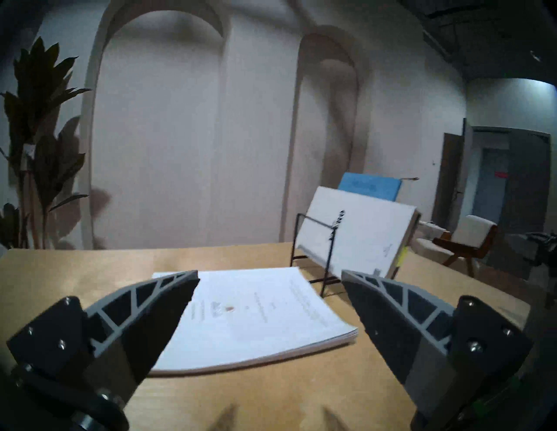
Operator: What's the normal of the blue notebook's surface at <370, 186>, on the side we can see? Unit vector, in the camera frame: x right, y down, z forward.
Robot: x=-0.76, y=-0.35, z=-0.55
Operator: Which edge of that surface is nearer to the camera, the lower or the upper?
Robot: The lower edge
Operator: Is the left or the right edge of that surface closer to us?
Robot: The right edge
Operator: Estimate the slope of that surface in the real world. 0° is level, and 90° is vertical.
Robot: 68°
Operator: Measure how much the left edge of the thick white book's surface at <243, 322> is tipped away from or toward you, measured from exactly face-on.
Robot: 4° toward me
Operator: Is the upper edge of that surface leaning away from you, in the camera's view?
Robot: Yes
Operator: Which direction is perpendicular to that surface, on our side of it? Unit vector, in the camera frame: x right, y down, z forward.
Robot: x=0.11, y=-0.96, z=-0.24
